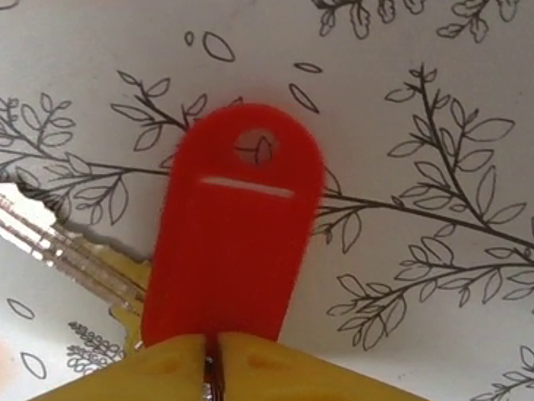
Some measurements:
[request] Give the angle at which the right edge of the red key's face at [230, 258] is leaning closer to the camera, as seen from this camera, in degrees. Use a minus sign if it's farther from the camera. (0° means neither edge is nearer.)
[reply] -4
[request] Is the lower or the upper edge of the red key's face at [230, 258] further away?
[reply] Lower.
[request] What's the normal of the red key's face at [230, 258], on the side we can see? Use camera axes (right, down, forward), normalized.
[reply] (0.12, 0.44, -0.89)
